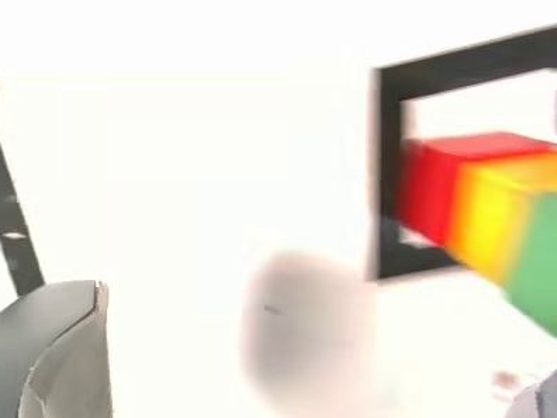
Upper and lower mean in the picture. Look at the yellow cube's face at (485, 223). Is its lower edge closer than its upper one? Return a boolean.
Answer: False
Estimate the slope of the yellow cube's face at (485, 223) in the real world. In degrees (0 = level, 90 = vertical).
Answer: 84 deg.
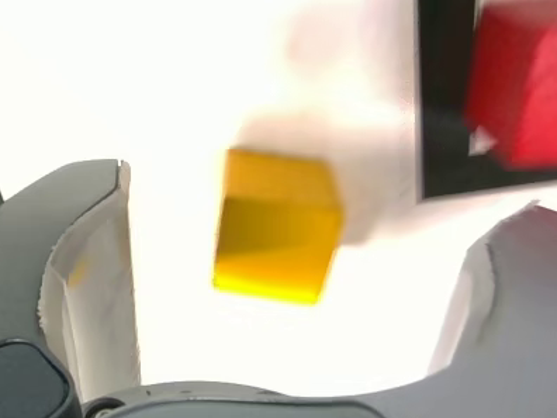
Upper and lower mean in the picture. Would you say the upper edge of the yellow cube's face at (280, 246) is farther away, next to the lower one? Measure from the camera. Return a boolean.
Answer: False
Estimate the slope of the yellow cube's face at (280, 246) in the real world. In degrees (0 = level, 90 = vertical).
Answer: 5 deg.
